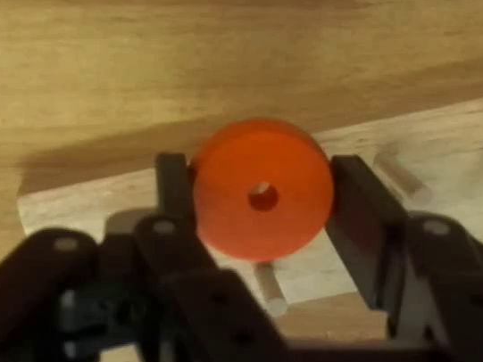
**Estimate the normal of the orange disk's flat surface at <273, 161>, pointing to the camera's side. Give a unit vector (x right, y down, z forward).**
x=0.16, y=0.24, z=-0.96

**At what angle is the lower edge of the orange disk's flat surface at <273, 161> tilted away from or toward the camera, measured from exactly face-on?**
Away from the camera by 12 degrees.

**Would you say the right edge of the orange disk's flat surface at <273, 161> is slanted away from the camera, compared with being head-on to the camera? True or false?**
True.

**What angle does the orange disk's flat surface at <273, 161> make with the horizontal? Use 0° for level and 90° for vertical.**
8 degrees.

